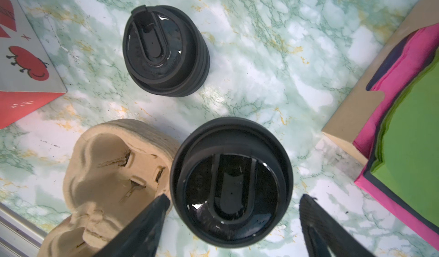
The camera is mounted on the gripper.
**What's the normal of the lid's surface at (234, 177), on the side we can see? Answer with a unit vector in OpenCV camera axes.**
[-0.12, 0.23, -0.97]

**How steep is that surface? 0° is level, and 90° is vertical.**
3 deg

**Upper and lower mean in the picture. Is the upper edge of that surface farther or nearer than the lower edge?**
nearer

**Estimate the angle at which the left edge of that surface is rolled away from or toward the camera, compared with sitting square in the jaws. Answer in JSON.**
{"direction": "away", "degrees": 3}

